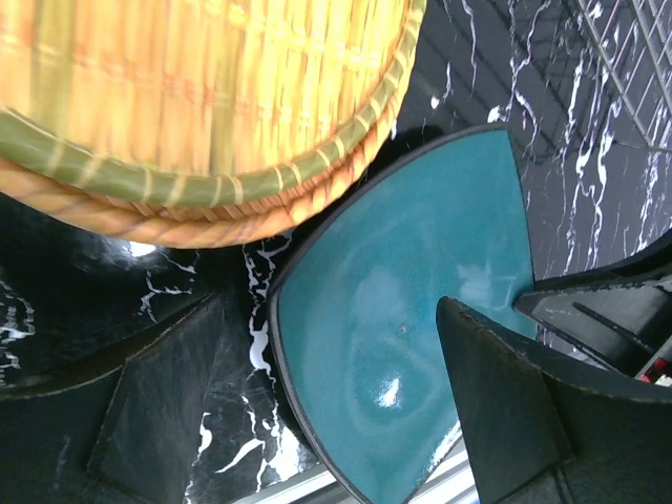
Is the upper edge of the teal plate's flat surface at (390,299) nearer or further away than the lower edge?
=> Nearer.
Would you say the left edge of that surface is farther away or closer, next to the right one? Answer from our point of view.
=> Closer.
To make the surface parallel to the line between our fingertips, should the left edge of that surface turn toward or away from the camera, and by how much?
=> Turn it away from the camera by 35 deg.
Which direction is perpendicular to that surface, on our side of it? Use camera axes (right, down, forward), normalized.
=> (0.56, 0.20, -0.80)
